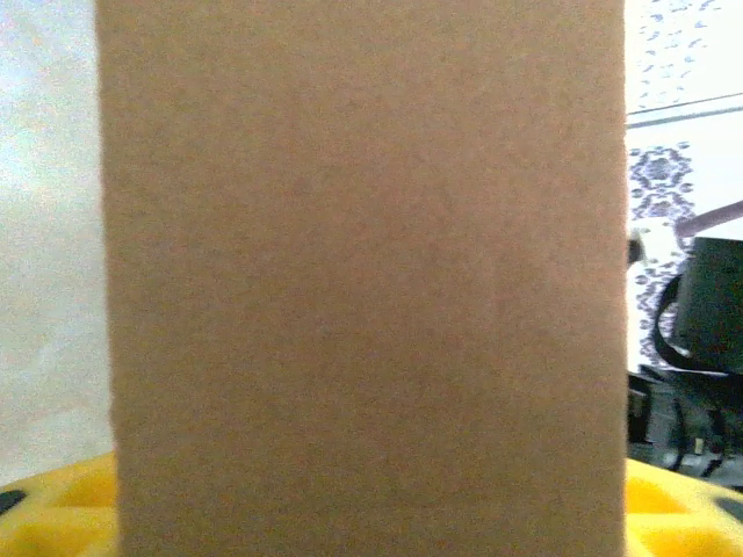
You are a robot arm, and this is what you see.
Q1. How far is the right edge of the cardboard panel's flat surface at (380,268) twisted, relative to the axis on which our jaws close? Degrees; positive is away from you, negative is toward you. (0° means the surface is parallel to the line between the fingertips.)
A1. 4

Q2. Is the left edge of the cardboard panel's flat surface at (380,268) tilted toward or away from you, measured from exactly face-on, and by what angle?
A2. Toward me by 6 deg.

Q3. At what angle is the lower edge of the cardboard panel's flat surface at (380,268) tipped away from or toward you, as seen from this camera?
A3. Away from me by 1 deg.

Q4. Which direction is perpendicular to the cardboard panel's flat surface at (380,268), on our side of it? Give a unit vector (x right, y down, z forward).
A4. (0.08, 0.03, -1.00)

